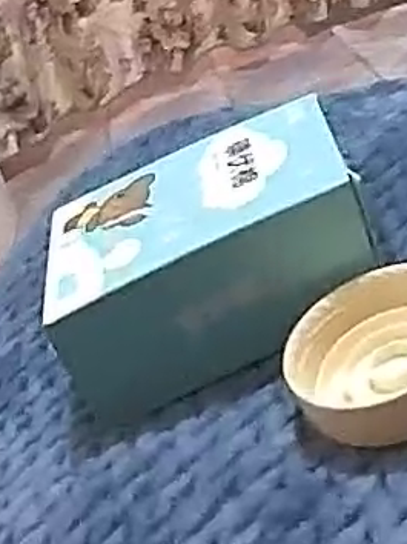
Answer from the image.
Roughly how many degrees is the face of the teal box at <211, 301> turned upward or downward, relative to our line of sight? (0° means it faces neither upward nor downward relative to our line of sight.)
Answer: 26° down.
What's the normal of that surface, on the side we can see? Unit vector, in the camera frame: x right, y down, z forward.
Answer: [0.03, 0.41, -0.91]
